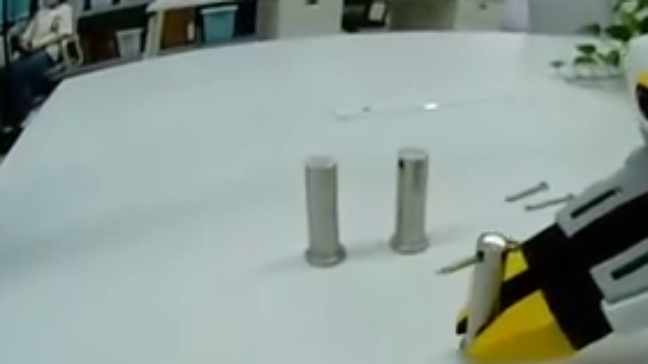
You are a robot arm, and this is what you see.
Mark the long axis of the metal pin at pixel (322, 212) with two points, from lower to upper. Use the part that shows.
(325, 265) and (321, 158)
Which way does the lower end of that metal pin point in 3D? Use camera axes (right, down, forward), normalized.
(0.03, 0.91, 0.41)
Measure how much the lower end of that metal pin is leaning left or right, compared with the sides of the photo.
2° right
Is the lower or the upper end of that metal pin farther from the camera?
the lower end
